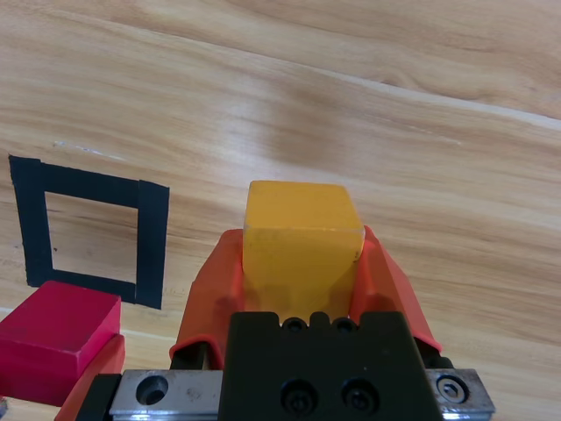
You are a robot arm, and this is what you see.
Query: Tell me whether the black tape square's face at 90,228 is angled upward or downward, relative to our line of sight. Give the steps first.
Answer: Normal (right, down, forward): (-0.04, 0.41, -0.91)
Result: down
